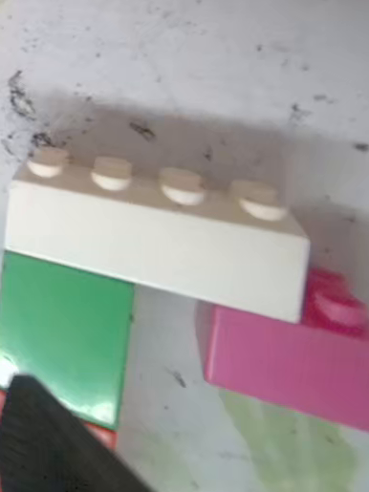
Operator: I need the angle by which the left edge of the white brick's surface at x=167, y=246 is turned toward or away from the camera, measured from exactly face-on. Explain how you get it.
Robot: Normal (right, down, forward): (0.02, 0.30, -0.95)
Result: 0°.
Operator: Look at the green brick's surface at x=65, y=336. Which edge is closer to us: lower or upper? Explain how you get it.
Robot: Normal (right, down, forward): (0.01, 0.30, -0.95)
Result: The upper edge.
